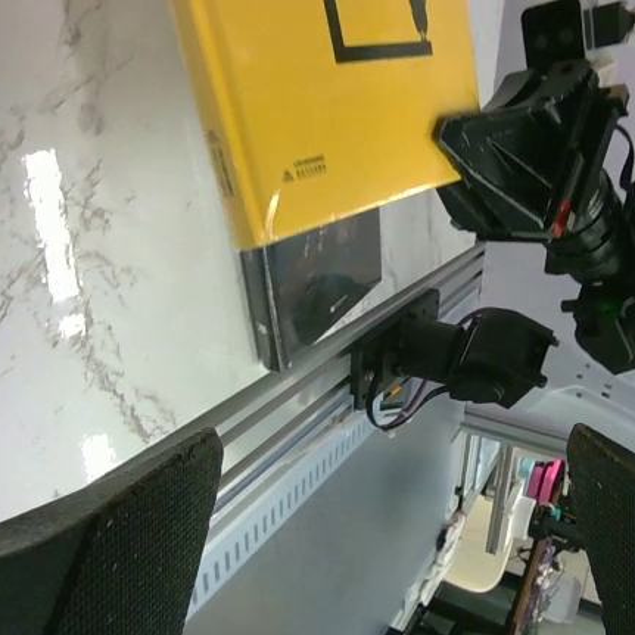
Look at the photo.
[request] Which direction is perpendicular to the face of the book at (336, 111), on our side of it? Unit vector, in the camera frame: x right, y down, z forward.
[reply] [0.66, 0.06, -0.75]
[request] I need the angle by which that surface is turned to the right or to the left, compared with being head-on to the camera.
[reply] Right by 44°
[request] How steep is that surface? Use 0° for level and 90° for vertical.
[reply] 19°
